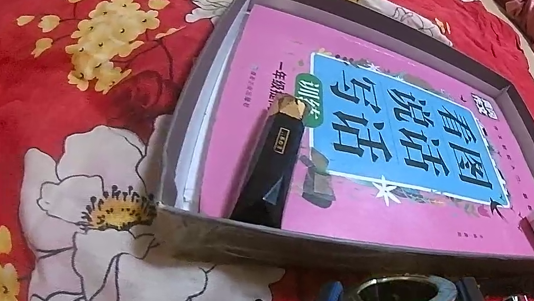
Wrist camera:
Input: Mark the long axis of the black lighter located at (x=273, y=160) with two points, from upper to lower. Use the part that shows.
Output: (x=293, y=96) and (x=257, y=225)
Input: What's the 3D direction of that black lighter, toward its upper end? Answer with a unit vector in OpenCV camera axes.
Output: [0.23, -0.76, 0.61]
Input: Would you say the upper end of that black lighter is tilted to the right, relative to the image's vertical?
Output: Yes.
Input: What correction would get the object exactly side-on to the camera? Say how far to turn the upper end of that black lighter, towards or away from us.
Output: Turn it 38 degrees towards us.
